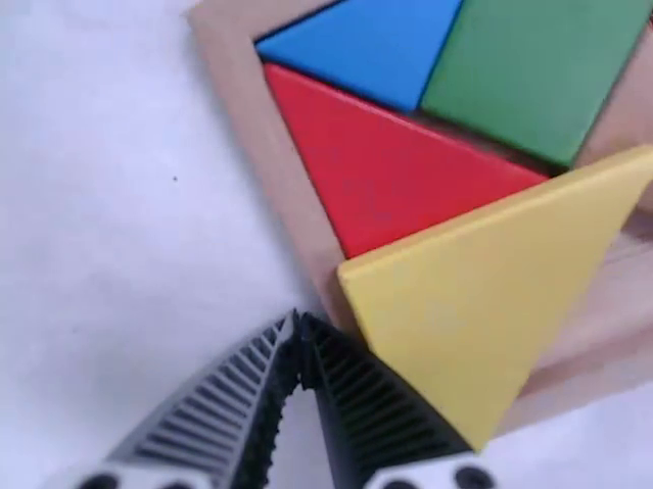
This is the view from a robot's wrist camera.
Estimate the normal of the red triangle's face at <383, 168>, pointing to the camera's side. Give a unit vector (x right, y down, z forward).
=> x=0.00, y=0.37, z=-0.93
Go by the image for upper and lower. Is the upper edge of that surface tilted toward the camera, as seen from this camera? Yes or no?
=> yes
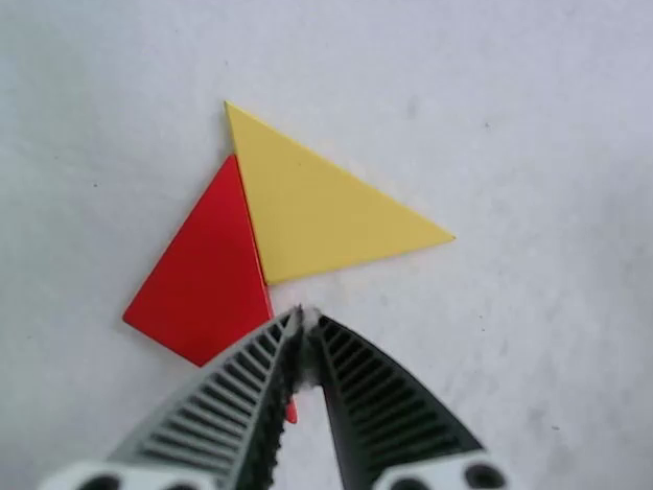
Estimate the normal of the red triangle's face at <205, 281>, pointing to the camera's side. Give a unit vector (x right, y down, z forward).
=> x=-0.01, y=-0.02, z=-1.00
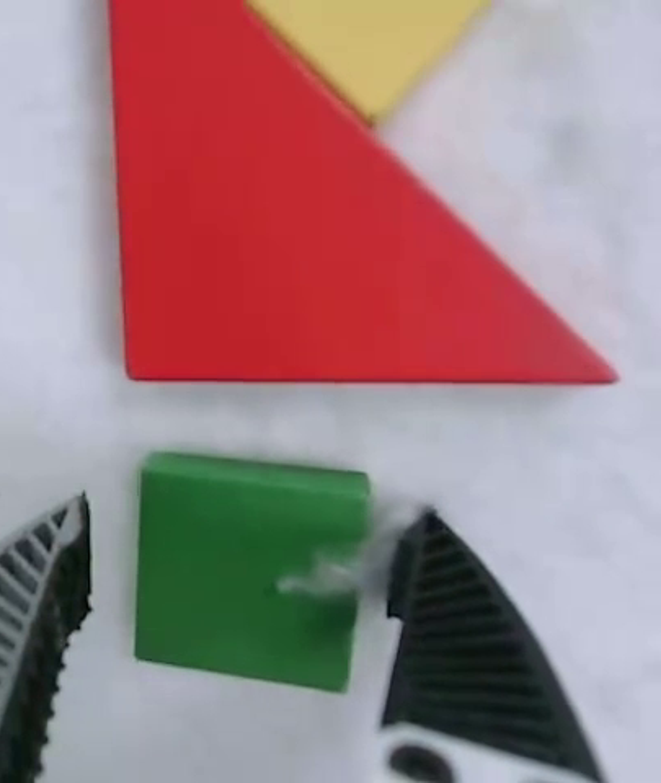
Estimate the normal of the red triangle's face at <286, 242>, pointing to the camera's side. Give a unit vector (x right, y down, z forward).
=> x=0.06, y=0.31, z=-0.95
